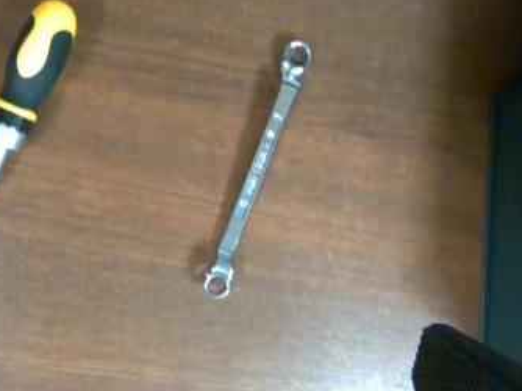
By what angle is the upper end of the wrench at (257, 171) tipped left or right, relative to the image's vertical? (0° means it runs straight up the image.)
right by 21°

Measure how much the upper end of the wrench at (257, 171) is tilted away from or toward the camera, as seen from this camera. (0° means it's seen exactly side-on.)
away by 7°

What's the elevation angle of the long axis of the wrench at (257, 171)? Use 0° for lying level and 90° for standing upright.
3°

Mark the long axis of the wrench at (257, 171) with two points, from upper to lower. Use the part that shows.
(306, 43) and (209, 296)

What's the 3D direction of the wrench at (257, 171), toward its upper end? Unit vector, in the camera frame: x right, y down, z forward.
[0.35, -0.93, 0.07]

